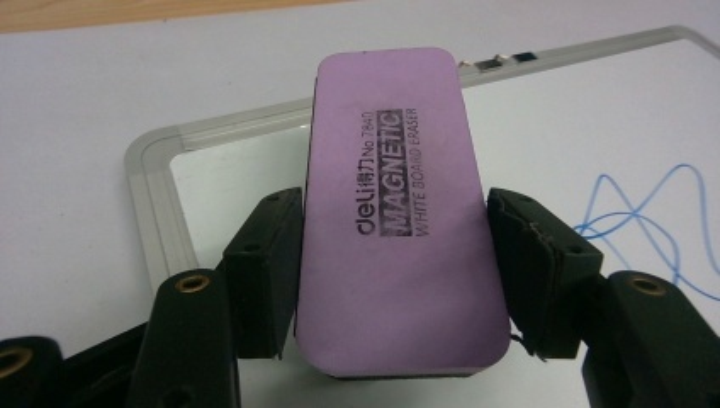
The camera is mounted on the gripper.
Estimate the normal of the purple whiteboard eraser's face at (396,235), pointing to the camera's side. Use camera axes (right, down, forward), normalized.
x=-0.02, y=-0.47, z=-0.88
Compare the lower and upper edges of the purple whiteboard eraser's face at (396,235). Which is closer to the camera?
Lower
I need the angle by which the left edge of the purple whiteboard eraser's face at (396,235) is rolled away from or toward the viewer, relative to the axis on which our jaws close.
1 deg away
